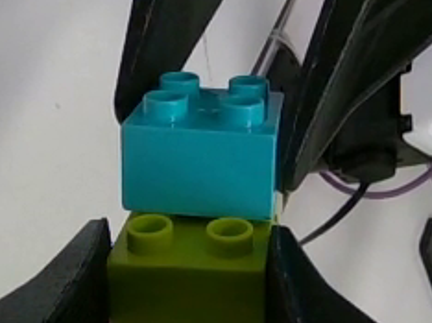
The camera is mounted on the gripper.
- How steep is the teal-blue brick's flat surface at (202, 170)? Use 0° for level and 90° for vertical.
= 66°
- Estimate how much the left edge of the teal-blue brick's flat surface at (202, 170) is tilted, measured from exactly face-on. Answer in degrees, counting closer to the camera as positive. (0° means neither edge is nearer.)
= -7
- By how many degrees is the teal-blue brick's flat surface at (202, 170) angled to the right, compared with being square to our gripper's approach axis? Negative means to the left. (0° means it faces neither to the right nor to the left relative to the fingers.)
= -6
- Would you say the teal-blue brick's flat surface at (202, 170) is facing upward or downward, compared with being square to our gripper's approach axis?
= up
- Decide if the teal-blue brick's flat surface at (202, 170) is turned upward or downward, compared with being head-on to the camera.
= down
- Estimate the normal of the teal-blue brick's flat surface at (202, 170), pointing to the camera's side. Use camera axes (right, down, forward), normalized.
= [-0.10, 0.32, -0.94]
